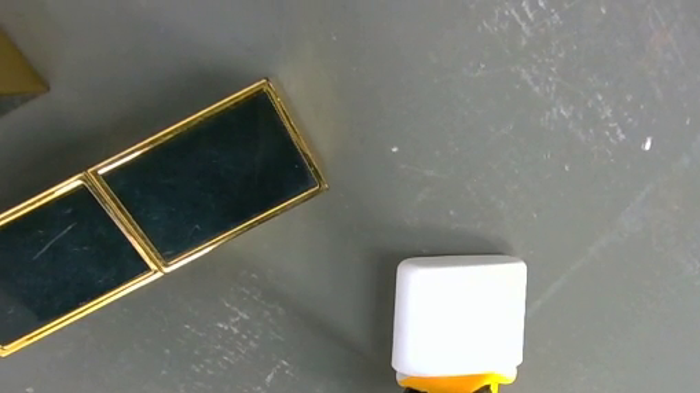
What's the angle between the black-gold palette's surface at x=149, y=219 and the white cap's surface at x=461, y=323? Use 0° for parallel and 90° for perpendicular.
22°

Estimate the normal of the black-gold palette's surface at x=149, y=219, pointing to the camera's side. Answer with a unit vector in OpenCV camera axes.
[0.06, 0.20, -0.98]

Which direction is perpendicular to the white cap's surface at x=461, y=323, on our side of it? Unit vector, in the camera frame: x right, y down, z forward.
[-0.01, -0.18, -0.98]

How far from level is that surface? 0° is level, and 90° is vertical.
23°

